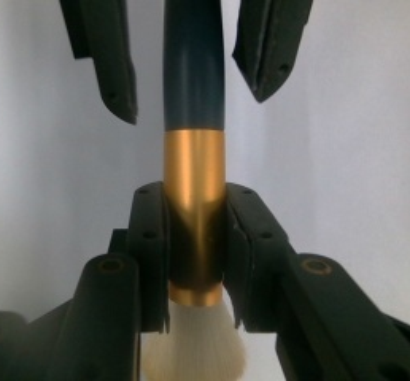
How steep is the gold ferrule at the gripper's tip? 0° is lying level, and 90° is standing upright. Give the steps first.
Ends: lower column 195, row 305; upper column 197, row 129
Axis, upper to lower (right, down, forward): (-0.01, 1.00, 0.05)
Up: (0.03, -0.02, -1.00)
Result: 4 degrees
